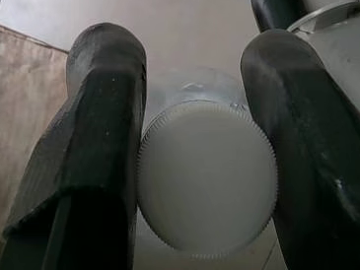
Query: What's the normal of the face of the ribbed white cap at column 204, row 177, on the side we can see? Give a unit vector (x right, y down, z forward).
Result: [0.00, 0.10, -1.00]
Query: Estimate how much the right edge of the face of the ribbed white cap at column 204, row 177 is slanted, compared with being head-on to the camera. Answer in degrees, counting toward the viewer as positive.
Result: -3
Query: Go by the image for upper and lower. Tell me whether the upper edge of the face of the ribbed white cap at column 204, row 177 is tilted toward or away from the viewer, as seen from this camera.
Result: Toward the viewer.
